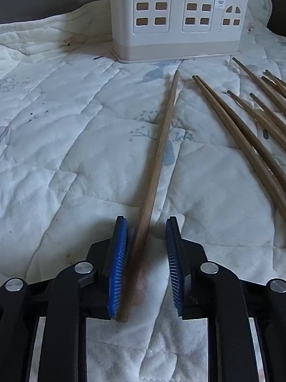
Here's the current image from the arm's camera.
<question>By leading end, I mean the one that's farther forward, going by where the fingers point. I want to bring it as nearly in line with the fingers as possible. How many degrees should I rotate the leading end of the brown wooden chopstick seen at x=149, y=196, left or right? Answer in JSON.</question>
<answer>{"turn": "left", "degrees": 14}</answer>
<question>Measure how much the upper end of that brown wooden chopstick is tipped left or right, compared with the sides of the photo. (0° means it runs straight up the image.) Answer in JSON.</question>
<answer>{"direction": "right", "degrees": 13}</answer>
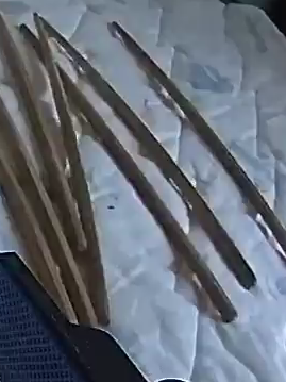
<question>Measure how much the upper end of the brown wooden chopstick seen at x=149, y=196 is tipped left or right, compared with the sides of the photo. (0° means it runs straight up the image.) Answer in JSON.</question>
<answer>{"direction": "left", "degrees": 35}</answer>
